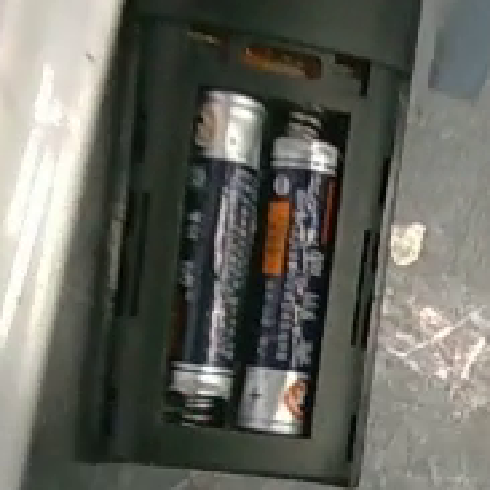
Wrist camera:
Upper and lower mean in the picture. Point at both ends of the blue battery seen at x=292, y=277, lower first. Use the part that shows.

x=275, y=434 and x=311, y=114

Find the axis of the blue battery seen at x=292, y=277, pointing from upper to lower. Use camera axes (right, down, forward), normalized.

[-0.12, 0.99, -0.07]

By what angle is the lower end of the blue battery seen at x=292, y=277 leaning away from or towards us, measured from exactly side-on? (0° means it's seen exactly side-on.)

Towards by 3°

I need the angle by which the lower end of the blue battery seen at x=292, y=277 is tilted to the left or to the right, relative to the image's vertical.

Left by 6°

